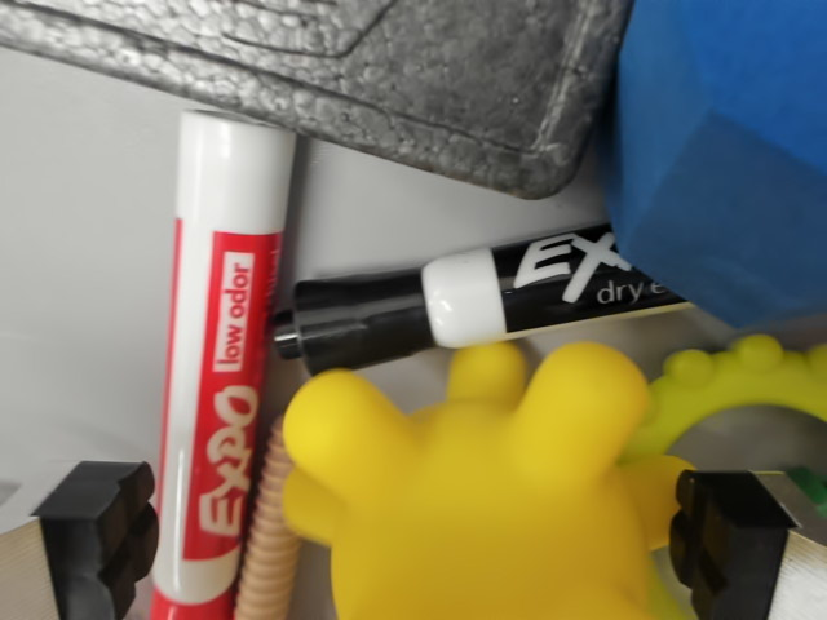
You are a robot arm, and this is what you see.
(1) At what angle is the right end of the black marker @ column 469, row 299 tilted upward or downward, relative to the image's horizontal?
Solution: up by 11°
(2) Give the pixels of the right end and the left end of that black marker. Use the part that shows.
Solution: column 675, row 259 and column 274, row 336
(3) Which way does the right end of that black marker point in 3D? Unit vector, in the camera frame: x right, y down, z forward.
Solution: x=0.97, y=-0.19, z=-0.12
